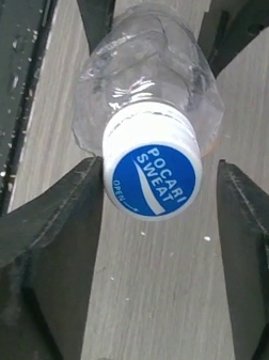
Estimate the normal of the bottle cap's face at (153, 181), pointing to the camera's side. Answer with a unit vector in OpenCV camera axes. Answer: x=0.01, y=0.46, z=-0.89
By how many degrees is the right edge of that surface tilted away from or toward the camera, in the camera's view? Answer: 3 degrees away
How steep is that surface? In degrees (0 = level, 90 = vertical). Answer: 31 degrees
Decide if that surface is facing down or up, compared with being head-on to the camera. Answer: down
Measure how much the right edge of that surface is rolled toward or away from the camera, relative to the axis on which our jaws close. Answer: 4 degrees away
